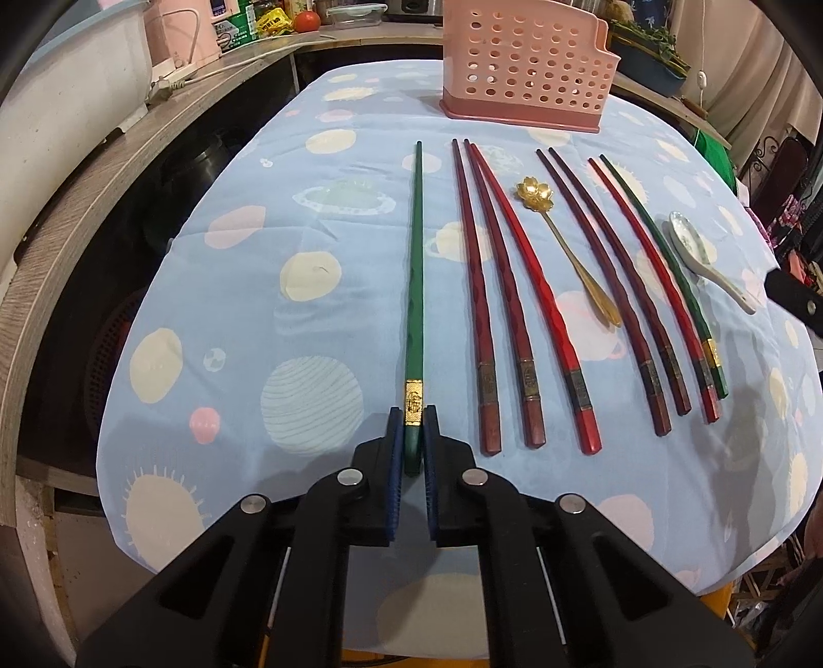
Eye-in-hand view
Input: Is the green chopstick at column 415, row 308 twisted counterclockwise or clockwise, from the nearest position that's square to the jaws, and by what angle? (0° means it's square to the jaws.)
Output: Clockwise by 2 degrees.
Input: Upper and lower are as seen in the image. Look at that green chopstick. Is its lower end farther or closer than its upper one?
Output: Closer.
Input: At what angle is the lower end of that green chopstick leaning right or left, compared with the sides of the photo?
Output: Left by 1 degree.
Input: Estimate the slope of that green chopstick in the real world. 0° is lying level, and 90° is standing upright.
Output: 1 degree.
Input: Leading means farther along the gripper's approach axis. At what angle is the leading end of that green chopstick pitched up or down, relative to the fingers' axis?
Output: Up by 46 degrees.
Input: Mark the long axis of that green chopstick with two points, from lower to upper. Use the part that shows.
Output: column 411, row 476 and column 419, row 142
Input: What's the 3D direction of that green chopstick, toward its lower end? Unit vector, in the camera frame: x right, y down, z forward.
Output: (-0.03, 0.88, -0.48)
